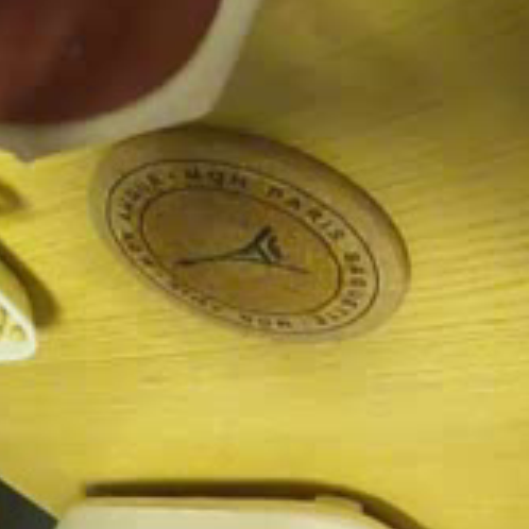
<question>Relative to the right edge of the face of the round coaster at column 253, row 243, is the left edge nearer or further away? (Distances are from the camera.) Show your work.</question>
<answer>Normal (right, down, forward): (-0.38, 0.74, -0.55)
Result: further away</answer>
